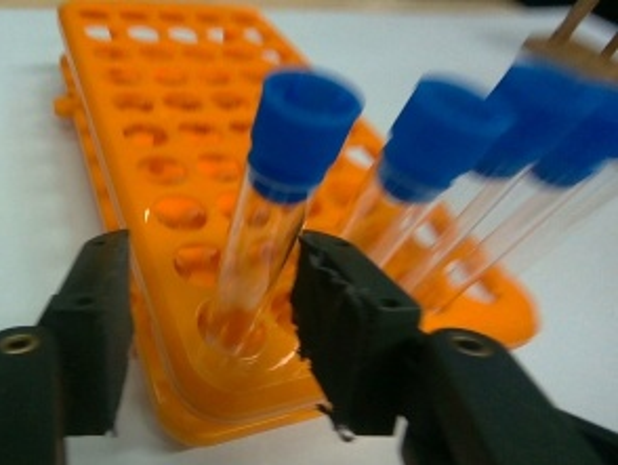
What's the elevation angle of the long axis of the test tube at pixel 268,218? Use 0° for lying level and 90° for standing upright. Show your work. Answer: Ends: lower 220,350; upper 320,74
Axis, upper to lower (right, down, forward): [-0.30, 0.67, 0.68]
Up: [0.34, -0.69, -0.64]
Result: 86 degrees
